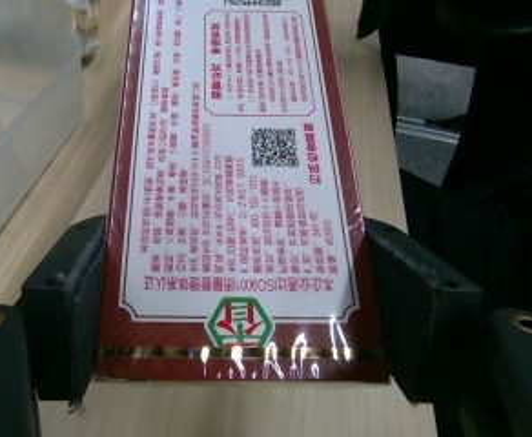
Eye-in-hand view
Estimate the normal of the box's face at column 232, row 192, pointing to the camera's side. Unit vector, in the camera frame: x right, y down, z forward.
(0.16, -0.40, -0.90)
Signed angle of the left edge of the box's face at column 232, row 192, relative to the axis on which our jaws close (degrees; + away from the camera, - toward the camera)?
0
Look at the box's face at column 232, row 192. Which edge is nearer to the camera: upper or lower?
The lower edge.
